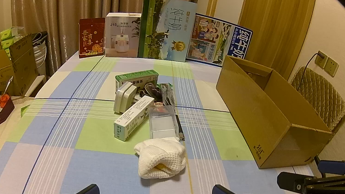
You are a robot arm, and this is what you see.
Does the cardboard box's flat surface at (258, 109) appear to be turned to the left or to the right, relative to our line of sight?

Left

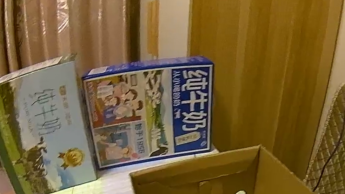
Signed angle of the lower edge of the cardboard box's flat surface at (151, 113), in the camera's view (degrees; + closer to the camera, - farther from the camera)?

-19

